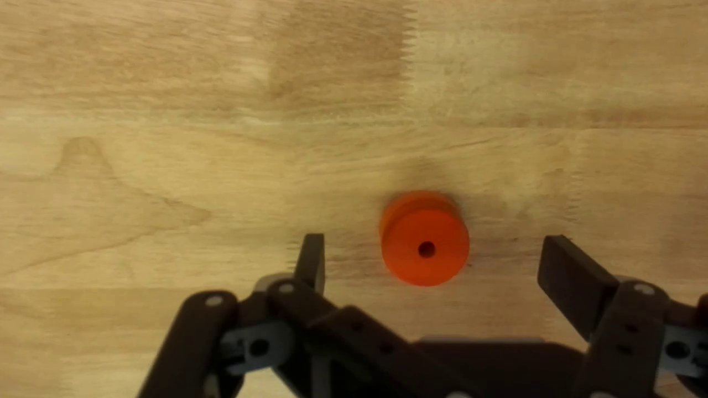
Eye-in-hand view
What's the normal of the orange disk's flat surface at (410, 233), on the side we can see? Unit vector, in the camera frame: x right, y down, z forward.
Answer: (0.00, 0.29, -0.96)
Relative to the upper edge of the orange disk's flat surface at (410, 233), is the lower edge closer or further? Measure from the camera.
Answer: Further
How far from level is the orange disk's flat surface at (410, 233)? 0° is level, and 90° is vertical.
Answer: 2°
